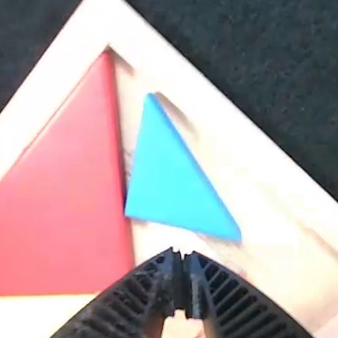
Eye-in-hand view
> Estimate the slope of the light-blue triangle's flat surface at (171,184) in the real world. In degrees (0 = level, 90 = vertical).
1°
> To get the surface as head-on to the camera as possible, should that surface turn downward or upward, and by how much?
turn it 18° up
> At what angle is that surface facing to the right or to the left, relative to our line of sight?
4° left
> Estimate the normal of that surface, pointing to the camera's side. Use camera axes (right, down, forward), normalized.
x=-0.08, y=0.27, z=-0.96
